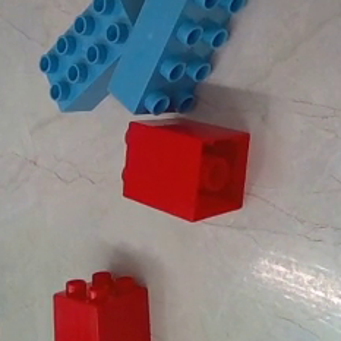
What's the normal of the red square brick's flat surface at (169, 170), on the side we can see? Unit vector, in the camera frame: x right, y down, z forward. [-0.67, 0.11, -0.74]
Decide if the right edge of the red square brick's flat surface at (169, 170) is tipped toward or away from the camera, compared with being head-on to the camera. Toward.
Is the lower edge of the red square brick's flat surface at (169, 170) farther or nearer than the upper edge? Farther.
